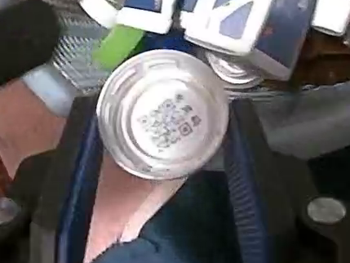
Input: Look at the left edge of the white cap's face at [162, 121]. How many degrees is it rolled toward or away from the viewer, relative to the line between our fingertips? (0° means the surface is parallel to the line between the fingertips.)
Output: 3 deg away.
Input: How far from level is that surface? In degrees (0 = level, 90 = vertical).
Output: 27 deg.
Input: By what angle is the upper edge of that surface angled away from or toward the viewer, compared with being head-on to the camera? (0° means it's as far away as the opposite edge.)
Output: 3 deg toward.
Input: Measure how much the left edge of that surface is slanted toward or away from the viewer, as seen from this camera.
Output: 2 deg away.
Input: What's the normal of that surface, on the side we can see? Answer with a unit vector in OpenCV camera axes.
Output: [-0.01, 0.07, -1.00]
